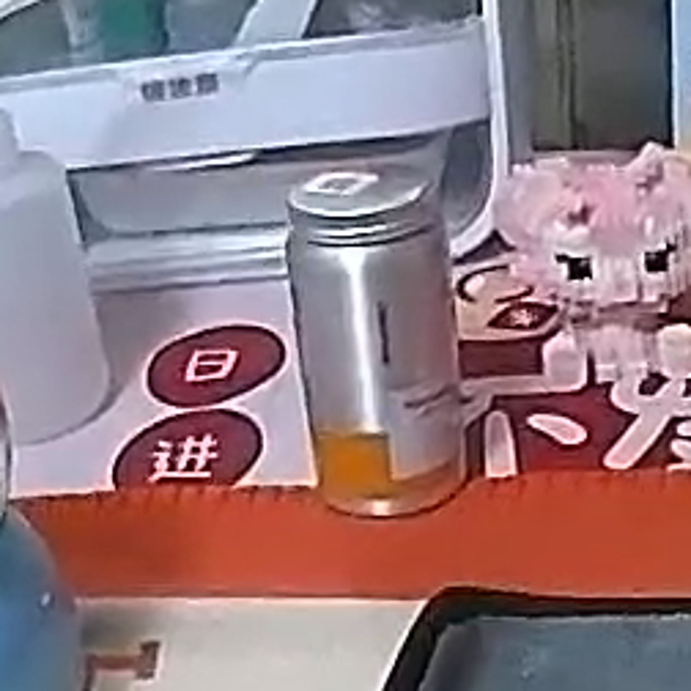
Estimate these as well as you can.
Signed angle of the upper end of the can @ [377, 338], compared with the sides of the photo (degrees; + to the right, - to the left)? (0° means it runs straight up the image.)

-7

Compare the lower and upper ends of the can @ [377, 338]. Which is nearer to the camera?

The upper end

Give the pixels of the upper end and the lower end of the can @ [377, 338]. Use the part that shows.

[354, 164] and [400, 513]

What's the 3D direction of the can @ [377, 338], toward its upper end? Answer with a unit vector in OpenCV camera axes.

[-0.13, -0.91, -0.39]

